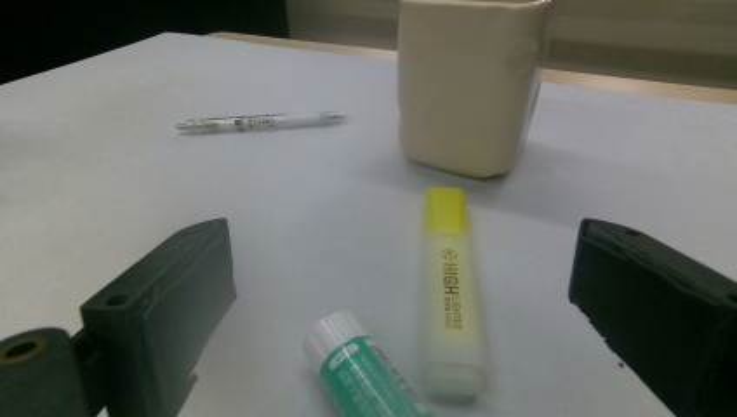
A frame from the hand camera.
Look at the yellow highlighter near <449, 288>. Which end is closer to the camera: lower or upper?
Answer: Lower.
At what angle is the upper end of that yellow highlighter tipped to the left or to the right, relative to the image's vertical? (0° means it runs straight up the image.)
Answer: 5° left.
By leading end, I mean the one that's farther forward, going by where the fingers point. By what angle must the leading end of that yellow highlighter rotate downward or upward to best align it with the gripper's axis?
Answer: Turn it 22° down.
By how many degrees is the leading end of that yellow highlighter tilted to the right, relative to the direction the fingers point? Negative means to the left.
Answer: 6
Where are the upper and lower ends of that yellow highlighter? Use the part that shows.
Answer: <441, 187> and <458, 402>
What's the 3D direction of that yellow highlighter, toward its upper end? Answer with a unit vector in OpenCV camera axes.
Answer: x=0.10, y=-0.63, z=0.77
